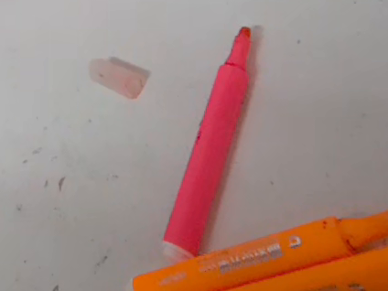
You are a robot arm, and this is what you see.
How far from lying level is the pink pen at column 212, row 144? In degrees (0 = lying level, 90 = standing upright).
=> 0 degrees.
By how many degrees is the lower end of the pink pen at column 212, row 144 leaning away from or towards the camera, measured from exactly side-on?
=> Towards by 18 degrees.
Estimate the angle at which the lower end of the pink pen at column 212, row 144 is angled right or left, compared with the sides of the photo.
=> Left by 17 degrees.
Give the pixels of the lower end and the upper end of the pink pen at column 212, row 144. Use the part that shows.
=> column 176, row 263 and column 248, row 28
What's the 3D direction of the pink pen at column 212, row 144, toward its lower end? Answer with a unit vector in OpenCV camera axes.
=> (-0.32, 0.90, -0.30)
